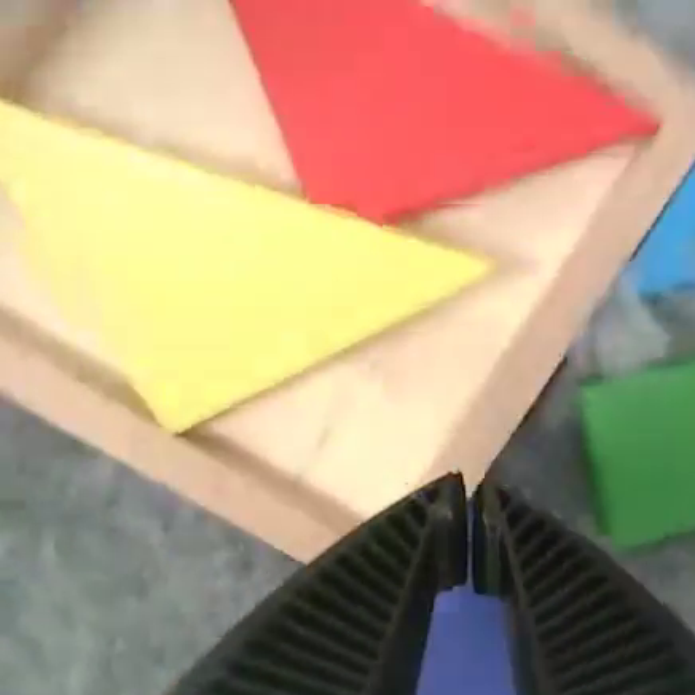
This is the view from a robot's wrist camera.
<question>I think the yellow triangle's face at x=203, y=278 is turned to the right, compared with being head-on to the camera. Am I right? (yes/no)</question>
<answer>No.</answer>
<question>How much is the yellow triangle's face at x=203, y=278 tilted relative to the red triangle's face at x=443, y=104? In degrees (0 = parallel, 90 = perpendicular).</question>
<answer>4°.</answer>
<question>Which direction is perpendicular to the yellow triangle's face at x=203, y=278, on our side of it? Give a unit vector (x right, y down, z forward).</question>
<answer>x=-0.12, y=0.11, z=-0.99</answer>
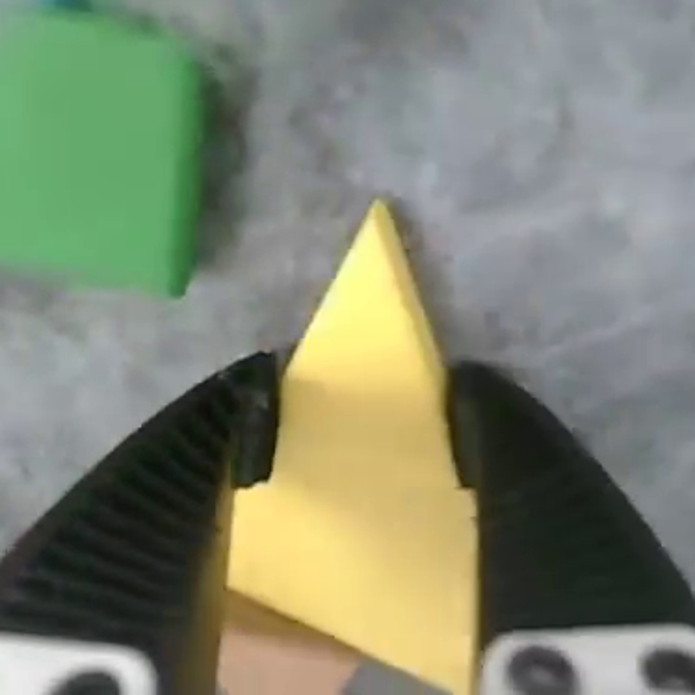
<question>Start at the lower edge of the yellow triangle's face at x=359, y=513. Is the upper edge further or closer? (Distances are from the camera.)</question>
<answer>Closer.</answer>
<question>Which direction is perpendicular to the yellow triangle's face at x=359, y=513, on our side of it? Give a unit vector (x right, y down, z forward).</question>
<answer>x=-0.13, y=0.57, z=-0.81</answer>
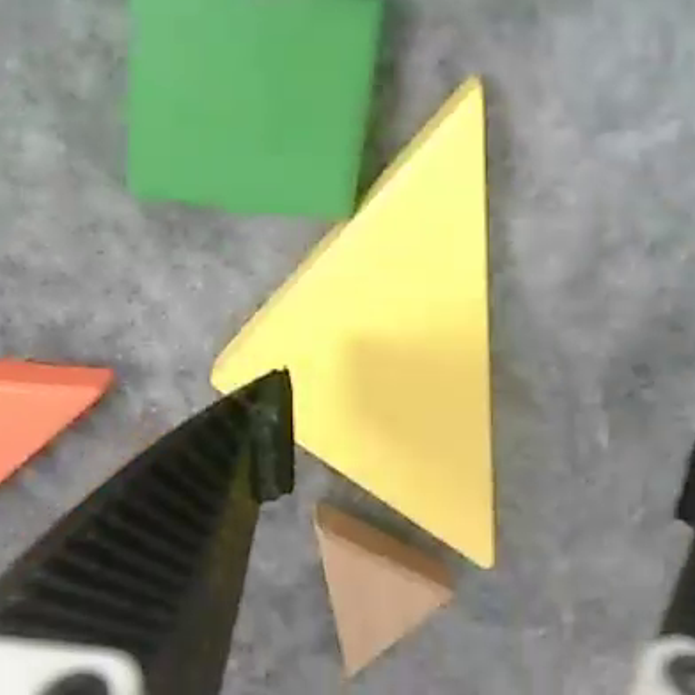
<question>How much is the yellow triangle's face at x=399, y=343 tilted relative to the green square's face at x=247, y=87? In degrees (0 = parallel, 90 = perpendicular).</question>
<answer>2°.</answer>
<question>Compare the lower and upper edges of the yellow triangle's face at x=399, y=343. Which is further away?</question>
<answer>The lower edge.</answer>
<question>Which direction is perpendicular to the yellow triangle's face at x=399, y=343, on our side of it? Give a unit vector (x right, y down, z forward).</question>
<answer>x=0.02, y=0.51, z=-0.86</answer>
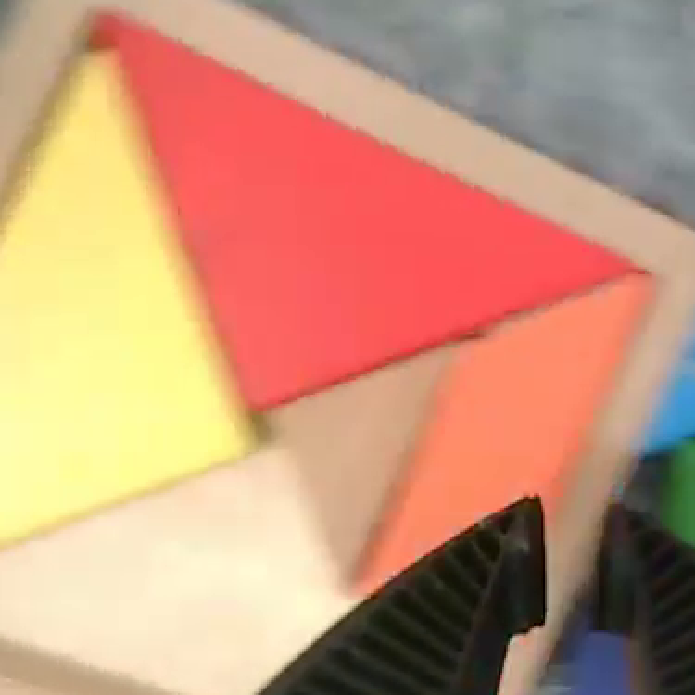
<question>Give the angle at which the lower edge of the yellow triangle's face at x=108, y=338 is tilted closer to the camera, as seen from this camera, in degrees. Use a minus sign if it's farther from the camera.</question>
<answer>0</answer>
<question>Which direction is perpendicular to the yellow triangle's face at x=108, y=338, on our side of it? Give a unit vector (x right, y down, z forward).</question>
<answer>x=-0.14, y=0.00, z=-0.99</answer>
